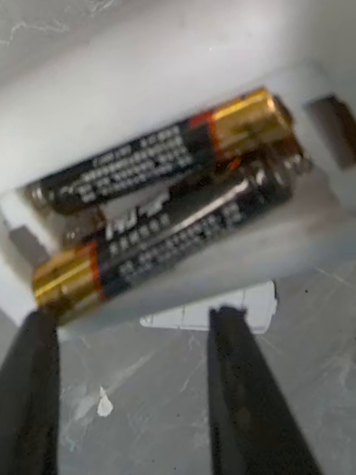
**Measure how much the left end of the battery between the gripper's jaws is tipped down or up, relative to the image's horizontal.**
21° down

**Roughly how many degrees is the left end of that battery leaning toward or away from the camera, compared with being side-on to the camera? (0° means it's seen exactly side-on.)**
30° away

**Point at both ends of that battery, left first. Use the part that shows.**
x=30, y=205 and x=288, y=109

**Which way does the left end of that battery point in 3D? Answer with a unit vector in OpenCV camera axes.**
(-0.84, 0.23, 0.49)

